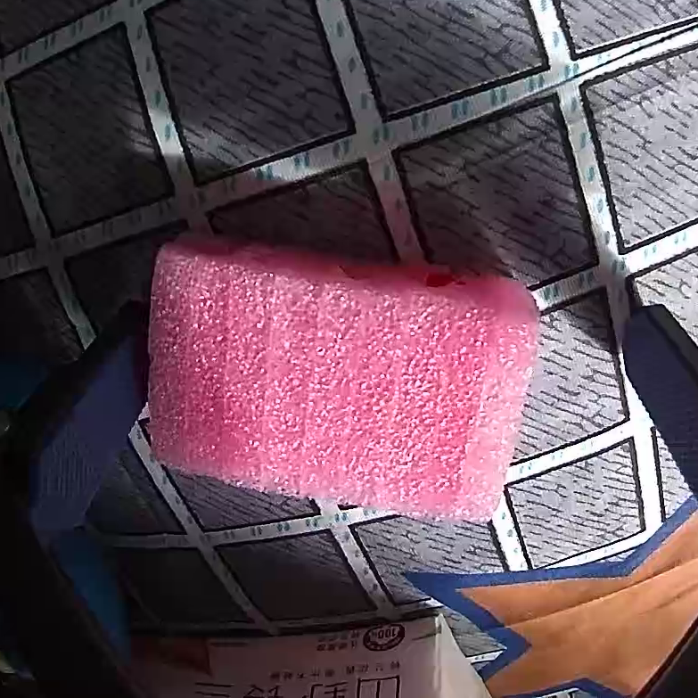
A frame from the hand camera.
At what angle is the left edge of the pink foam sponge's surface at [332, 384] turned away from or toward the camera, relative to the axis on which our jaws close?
Away by 3 degrees.

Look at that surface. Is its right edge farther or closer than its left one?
Closer.

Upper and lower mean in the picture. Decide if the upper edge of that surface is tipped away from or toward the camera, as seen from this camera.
Toward.

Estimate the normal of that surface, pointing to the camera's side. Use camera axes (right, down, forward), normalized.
x=-0.13, y=0.38, z=-0.92

